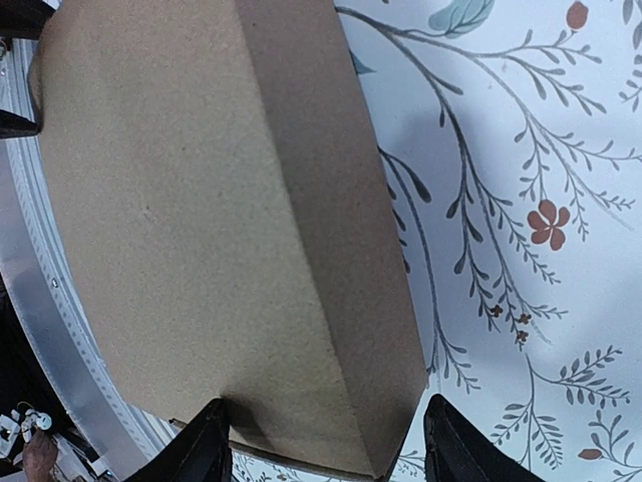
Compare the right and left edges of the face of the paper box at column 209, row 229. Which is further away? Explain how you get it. Normal (right, down, forward): [-0.46, 0.28, -0.84]
Result: left
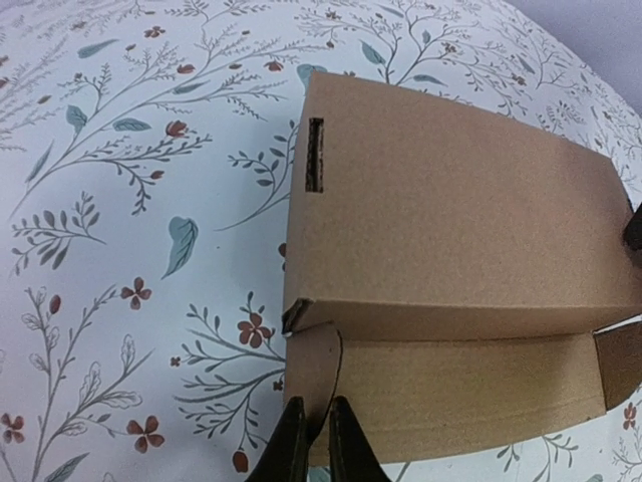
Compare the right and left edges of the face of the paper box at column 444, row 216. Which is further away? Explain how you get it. Normal (right, down, forward): [0.16, -0.41, -0.90]
Result: right
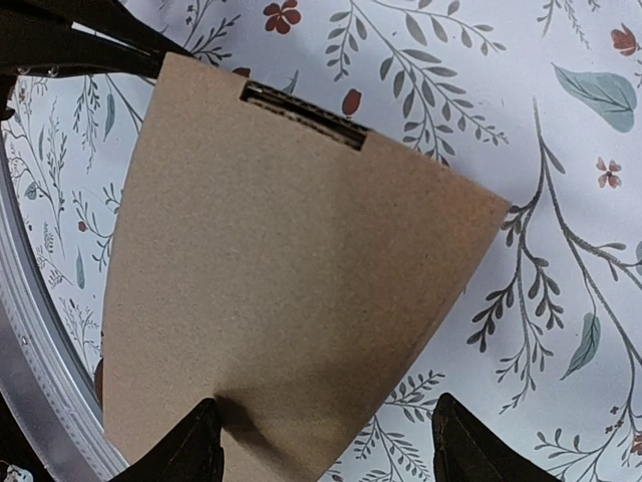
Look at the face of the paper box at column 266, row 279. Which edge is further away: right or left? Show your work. Normal (right, down, forward): [-0.35, 0.18, -0.92]
Result: left
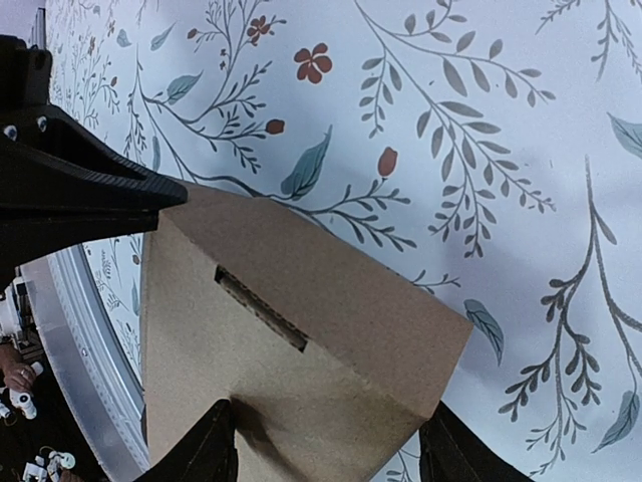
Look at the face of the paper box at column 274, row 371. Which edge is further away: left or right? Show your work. Normal (right, down, forward): [-0.54, 0.17, -0.83]
Result: left
